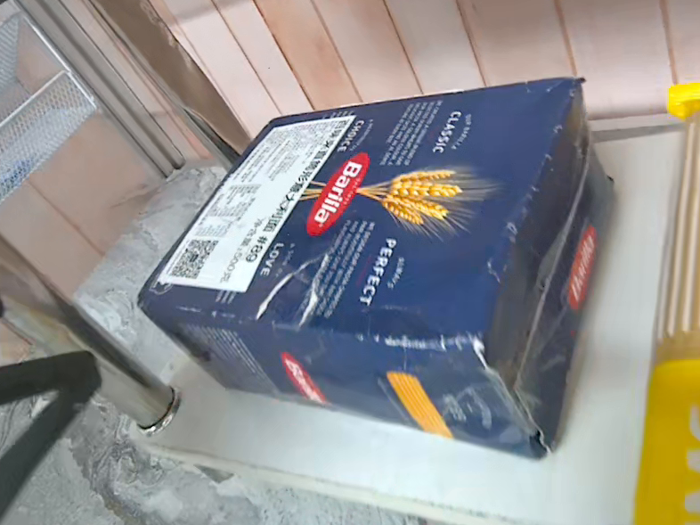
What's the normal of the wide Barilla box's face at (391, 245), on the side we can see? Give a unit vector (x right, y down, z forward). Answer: (-0.45, -0.64, -0.62)
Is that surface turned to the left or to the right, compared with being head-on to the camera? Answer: Left.
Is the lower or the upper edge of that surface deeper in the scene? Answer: Upper.
